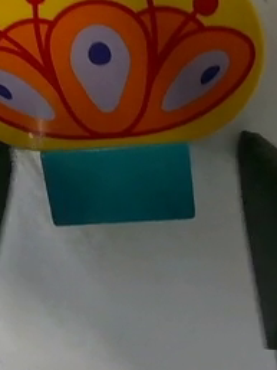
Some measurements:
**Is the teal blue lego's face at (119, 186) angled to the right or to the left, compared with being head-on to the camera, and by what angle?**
Left by 7°.

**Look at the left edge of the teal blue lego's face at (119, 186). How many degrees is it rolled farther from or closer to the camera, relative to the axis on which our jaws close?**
Farther by 3°.

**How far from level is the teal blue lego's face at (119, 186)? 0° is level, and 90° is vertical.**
2°.

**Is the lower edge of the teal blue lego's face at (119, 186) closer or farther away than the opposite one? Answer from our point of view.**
Farther away.

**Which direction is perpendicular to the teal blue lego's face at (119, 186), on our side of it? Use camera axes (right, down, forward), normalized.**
x=-0.07, y=0.59, z=-0.81

